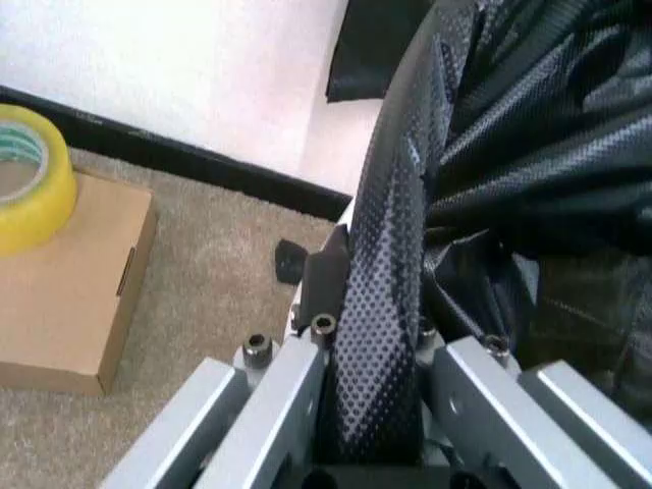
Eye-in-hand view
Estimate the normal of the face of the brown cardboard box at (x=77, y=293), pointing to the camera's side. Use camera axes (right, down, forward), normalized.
[0.38, -0.54, -0.75]
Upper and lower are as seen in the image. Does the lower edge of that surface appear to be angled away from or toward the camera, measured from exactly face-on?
toward the camera
